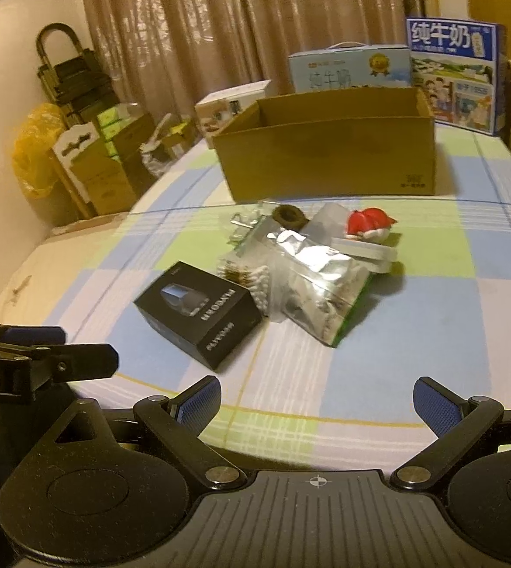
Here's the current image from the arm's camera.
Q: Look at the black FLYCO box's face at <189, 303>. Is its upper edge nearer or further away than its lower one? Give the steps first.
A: Normal (right, down, forward): x=-0.28, y=-0.71, z=-0.65
Result: further away
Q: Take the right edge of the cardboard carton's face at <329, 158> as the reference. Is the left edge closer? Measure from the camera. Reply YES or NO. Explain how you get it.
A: Normal (right, down, forward): x=-0.28, y=0.73, z=-0.62
Result: NO
